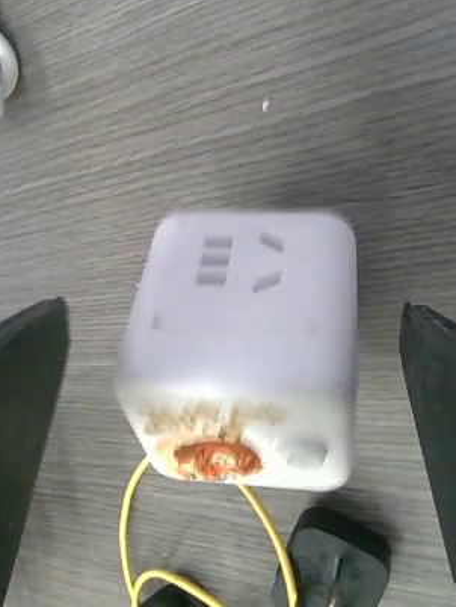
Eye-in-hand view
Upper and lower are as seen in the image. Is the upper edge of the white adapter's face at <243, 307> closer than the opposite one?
No.
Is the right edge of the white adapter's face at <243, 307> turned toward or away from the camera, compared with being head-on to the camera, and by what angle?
8° toward the camera.
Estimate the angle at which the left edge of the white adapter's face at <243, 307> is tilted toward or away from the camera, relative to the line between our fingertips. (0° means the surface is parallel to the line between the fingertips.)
7° away from the camera.
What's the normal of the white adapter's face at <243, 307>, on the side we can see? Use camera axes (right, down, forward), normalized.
(-0.13, -0.58, -0.80)
